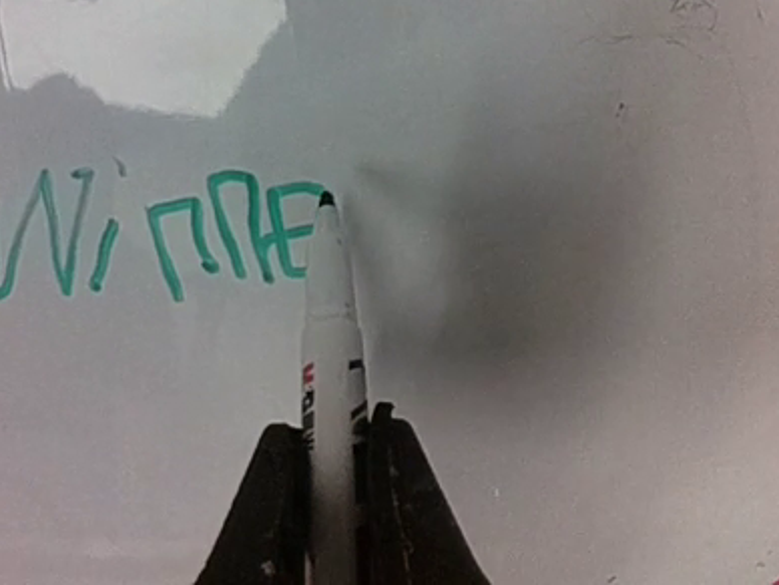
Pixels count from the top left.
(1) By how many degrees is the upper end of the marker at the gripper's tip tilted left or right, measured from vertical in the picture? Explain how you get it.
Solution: Ends: upper (330, 191); lower (338, 584)
Result: left by 1 deg
